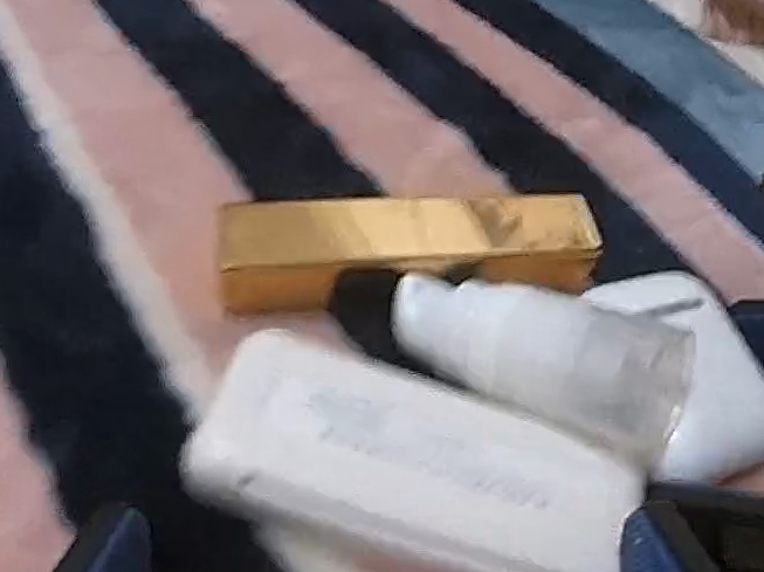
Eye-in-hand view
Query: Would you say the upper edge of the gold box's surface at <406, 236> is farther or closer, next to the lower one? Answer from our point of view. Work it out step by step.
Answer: Normal (right, down, forward): (0.15, -0.56, -0.82)
Result: Farther.
